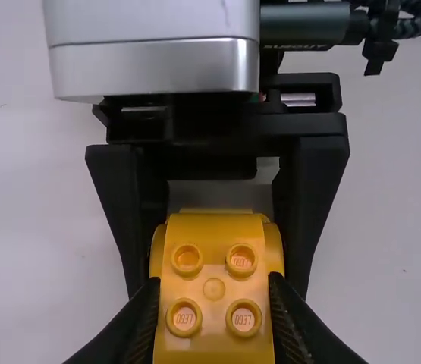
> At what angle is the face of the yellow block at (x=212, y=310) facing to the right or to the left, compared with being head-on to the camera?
0 degrees
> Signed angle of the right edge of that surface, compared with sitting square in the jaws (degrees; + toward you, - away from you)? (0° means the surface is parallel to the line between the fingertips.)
0
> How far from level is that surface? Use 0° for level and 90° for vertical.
9 degrees
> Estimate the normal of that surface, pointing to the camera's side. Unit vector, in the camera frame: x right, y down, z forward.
[-0.01, -0.45, -0.89]
